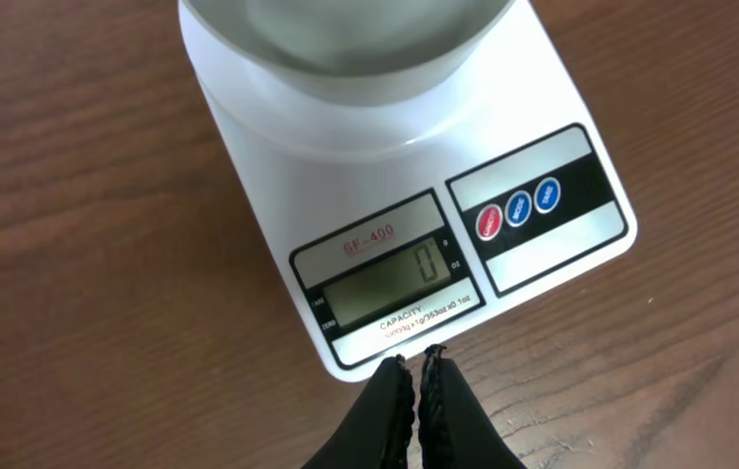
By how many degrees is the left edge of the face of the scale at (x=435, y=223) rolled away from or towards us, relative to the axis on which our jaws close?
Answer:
Towards us by 4 degrees.
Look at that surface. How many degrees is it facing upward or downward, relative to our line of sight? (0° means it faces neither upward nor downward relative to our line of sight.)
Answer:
Upward by 4 degrees.
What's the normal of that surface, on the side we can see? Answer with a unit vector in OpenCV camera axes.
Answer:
x=-0.04, y=-0.05, z=-1.00
